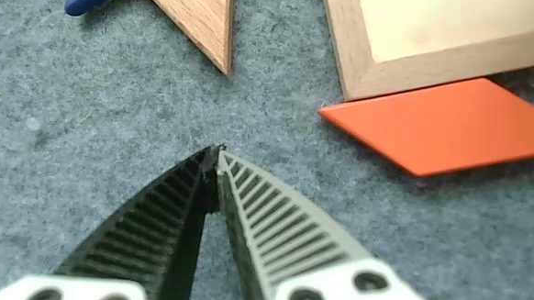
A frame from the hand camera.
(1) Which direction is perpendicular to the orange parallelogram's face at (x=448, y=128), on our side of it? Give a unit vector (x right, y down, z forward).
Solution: x=-0.09, y=0.02, z=-1.00
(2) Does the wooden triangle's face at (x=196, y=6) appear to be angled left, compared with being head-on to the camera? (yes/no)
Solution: Yes
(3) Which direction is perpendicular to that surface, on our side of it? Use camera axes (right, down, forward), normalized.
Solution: x=-0.07, y=0.01, z=-1.00
